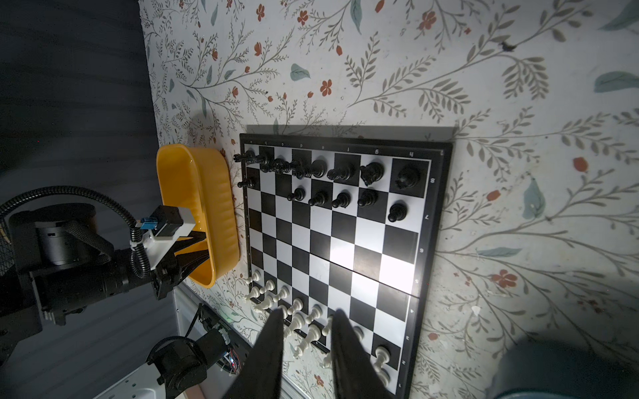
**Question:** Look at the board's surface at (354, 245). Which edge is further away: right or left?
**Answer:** The left edge.

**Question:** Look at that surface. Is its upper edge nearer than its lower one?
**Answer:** Yes.

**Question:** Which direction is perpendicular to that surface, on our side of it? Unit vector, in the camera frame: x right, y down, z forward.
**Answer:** [-0.57, 0.22, -0.79]

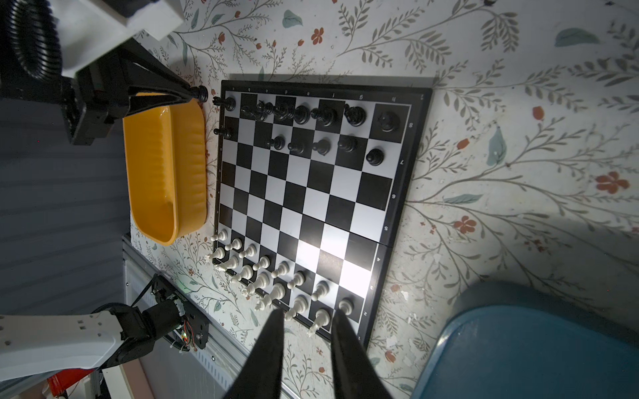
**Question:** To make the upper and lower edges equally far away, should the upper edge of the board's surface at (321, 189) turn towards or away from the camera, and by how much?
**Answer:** Turn it away from the camera by 7 degrees.

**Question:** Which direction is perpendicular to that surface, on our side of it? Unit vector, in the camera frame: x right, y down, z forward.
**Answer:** [-0.49, 0.15, -0.86]

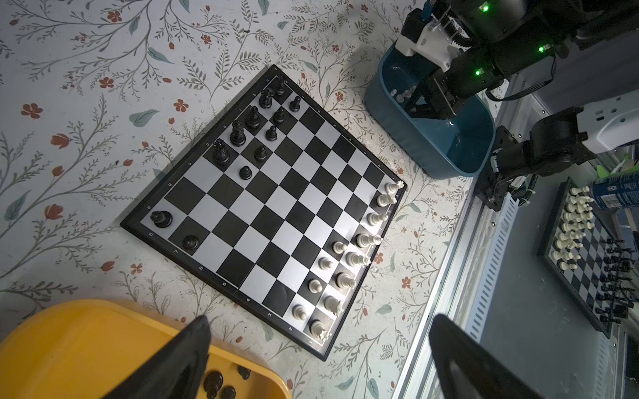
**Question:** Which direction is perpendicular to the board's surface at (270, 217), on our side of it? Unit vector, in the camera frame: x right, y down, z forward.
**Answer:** [0.34, -0.19, -0.92]

